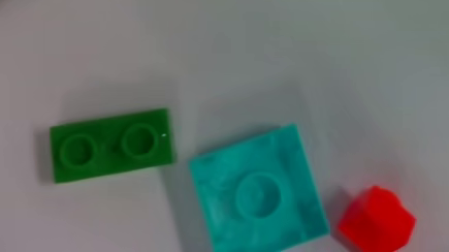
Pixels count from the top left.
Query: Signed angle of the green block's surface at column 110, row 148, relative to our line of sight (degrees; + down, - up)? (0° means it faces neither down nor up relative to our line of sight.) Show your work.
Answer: Normal (right, down, forward): (-0.02, 0.00, -1.00)
Result: 2
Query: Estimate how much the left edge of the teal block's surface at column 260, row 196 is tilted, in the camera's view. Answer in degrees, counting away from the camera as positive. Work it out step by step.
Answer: Normal (right, down, forward): (-0.06, 0.00, -1.00)
Result: 0
